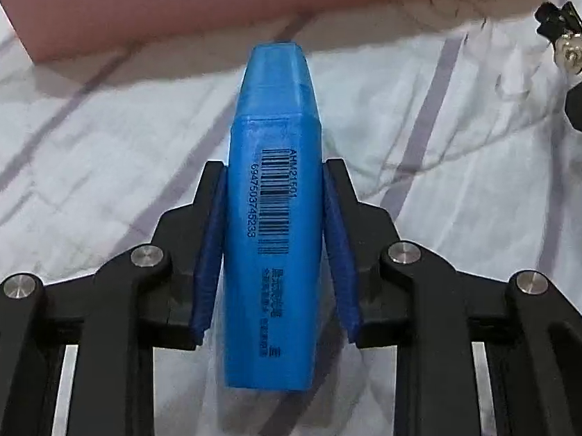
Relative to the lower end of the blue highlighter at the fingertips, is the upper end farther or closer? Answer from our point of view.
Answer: Farther
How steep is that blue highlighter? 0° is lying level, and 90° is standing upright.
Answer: 12 degrees
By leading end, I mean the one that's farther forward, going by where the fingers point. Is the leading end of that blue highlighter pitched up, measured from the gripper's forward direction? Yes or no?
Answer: Yes
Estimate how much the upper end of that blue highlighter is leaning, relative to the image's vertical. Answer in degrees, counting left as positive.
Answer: -2
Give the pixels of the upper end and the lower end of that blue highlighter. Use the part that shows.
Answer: column 278, row 42 and column 268, row 393
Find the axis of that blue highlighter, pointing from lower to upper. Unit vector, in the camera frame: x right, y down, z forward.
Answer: [0.01, -0.98, 0.20]
